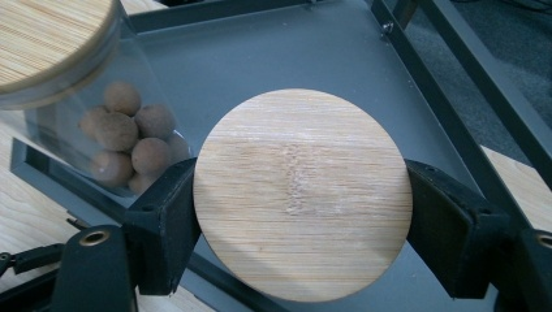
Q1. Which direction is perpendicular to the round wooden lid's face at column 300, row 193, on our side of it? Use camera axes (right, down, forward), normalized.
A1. x=0.02, y=-0.13, z=-0.99

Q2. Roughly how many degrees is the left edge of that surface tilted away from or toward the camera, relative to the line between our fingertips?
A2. toward by 1 degree

